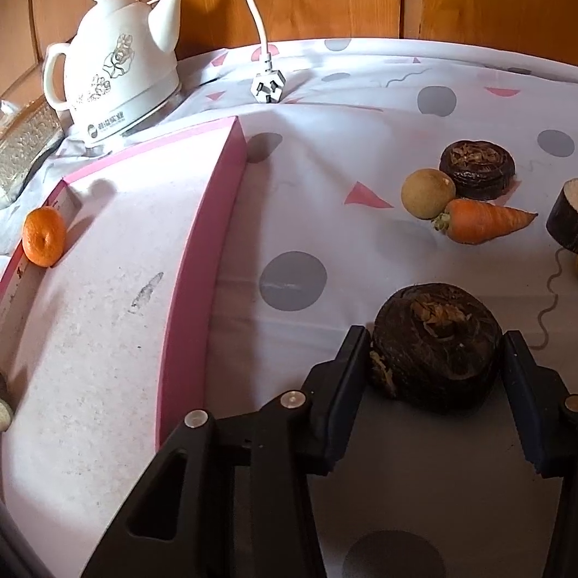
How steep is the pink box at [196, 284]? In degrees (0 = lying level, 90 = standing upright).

1°

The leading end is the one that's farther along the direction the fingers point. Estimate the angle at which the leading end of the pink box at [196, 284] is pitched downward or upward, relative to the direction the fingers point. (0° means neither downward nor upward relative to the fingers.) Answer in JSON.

{"direction": "up", "degrees": 32}

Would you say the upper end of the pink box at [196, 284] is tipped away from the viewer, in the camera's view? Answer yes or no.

Yes

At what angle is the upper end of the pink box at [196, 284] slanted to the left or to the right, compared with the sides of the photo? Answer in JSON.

{"direction": "right", "degrees": 12}

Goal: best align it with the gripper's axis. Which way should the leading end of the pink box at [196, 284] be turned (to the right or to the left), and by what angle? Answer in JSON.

{"turn": "right", "degrees": 18}

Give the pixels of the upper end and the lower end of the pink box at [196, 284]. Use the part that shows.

[249, 122] and [181, 453]

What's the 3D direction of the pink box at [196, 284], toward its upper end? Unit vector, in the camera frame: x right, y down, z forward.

(0.01, -0.79, 0.61)

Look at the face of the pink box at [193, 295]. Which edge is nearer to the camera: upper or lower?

Lower

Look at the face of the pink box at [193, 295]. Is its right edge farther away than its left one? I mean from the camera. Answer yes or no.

Yes

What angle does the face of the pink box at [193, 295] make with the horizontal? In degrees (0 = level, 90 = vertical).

90°

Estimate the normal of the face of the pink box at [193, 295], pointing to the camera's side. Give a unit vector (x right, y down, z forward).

(0.98, -0.13, -0.18)

